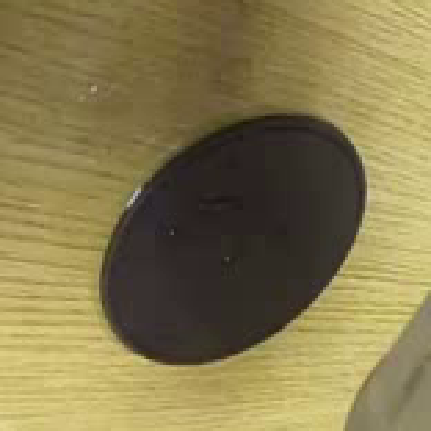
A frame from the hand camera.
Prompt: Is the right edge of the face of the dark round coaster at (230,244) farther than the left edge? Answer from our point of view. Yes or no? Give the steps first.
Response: Normal (right, down, forward): x=0.48, y=0.60, z=-0.64
Result: Yes.

